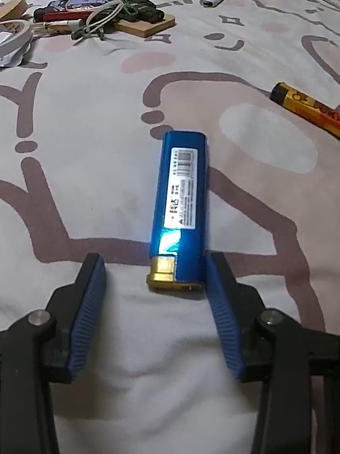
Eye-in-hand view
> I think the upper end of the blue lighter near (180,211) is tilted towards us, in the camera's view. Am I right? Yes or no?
No.
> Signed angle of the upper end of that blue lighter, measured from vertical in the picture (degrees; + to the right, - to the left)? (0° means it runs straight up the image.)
4
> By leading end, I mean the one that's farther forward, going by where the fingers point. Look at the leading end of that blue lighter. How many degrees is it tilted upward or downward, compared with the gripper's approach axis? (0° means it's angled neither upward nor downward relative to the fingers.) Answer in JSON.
{"direction": "up", "degrees": 40}
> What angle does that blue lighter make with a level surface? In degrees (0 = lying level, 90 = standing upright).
1 degree.
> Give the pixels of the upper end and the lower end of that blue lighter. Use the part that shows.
(185,131) and (173,290)
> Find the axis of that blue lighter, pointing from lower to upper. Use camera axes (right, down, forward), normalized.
(0.08, -0.88, 0.46)
